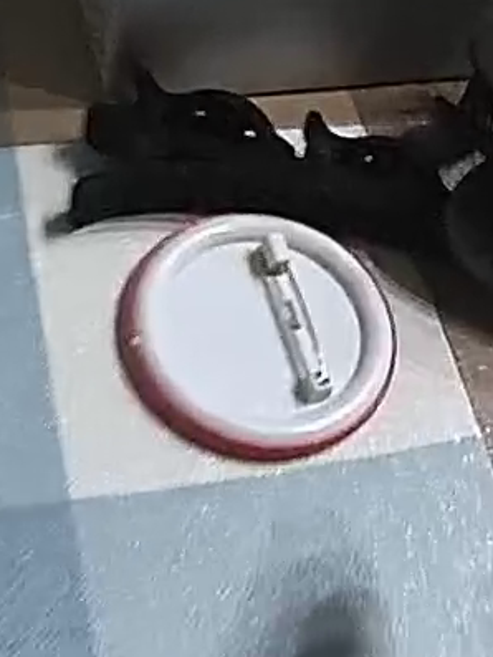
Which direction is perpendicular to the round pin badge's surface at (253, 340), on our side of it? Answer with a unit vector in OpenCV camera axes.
x=0.21, y=-0.52, z=-0.83
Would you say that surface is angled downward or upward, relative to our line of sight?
Up.
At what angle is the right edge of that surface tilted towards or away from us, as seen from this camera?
Away by 14 degrees.
